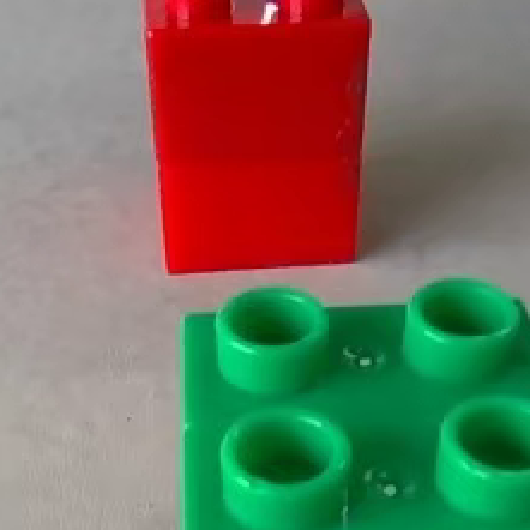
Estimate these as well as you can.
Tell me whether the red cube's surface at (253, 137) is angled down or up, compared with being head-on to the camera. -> down
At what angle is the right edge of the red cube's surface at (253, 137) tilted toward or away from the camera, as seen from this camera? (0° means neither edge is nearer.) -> 6° away
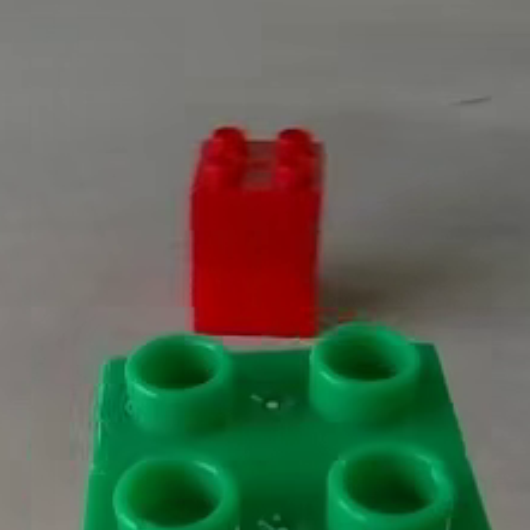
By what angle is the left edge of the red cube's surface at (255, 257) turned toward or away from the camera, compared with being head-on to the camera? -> 2° away
